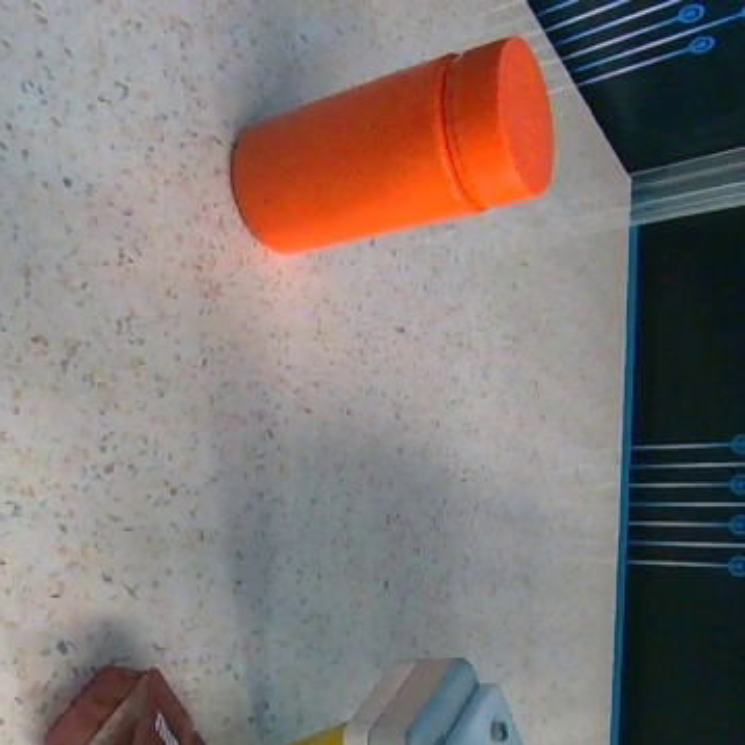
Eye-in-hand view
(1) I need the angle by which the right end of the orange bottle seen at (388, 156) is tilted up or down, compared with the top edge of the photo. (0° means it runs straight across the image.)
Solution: 16 degrees up.
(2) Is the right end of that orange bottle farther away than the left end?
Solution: Nope.
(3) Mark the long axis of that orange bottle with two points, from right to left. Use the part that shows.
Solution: (550, 110) and (237, 200)
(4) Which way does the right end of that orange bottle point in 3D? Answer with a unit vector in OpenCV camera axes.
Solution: x=0.85, y=-0.09, z=-0.52
